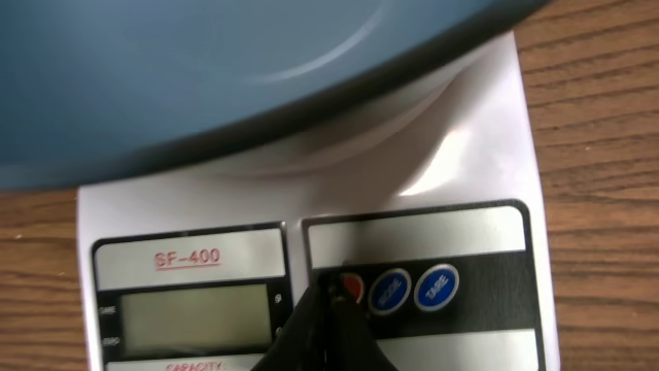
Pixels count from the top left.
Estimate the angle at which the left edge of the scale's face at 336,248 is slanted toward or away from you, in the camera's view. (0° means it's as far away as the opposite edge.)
away by 5°
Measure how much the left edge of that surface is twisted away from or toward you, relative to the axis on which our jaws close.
away by 6°
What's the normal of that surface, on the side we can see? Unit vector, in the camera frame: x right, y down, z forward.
x=-0.10, y=-0.04, z=-0.99
